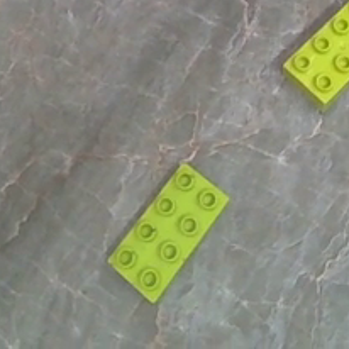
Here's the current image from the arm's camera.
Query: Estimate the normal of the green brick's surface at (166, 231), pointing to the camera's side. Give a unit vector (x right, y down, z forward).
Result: x=-0.10, y=-0.18, z=-0.98
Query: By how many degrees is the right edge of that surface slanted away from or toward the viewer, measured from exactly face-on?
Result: toward by 7°
